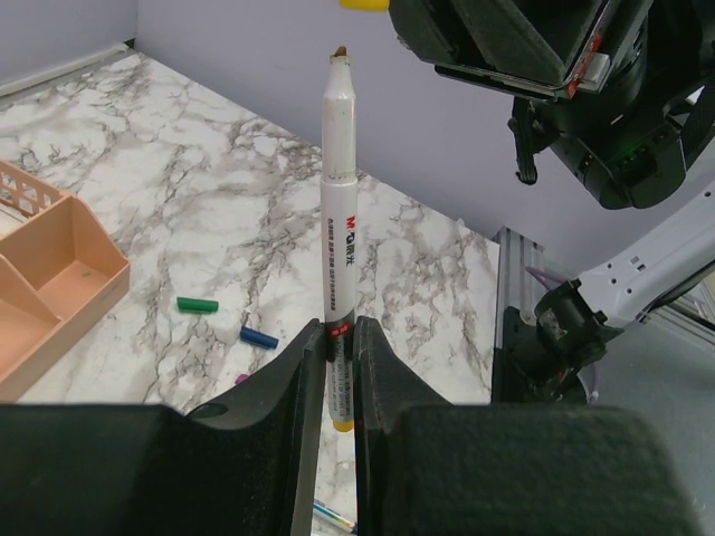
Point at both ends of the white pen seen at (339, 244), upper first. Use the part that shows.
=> (337, 47) and (342, 431)
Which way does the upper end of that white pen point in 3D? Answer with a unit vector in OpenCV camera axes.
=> [0.01, -0.89, -0.46]
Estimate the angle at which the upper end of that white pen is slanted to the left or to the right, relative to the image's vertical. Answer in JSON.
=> {"direction": "left", "degrees": 1}
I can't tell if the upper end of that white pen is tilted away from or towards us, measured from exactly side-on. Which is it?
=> Towards.
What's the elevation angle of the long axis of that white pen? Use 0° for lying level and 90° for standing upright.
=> 62 deg.
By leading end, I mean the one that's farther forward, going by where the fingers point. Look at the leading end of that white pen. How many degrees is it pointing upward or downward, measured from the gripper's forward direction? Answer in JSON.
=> {"direction": "up", "degrees": 68}
